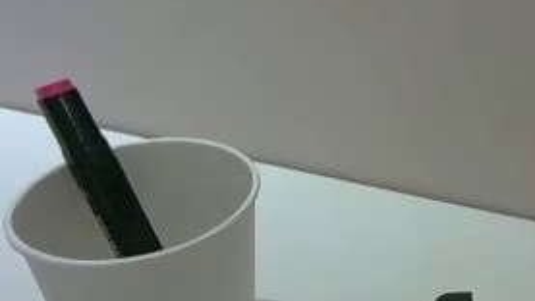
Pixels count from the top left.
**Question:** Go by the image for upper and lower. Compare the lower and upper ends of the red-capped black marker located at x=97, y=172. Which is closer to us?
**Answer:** the upper end

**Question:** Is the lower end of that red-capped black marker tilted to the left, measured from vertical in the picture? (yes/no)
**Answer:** no

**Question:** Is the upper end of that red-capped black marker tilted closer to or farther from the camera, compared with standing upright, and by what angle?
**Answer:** 28° farther from the camera

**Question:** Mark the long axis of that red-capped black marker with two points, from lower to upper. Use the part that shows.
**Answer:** x=142, y=257 and x=51, y=83

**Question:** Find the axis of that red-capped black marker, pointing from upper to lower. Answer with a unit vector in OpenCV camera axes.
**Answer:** [0.37, 0.89, 0.25]

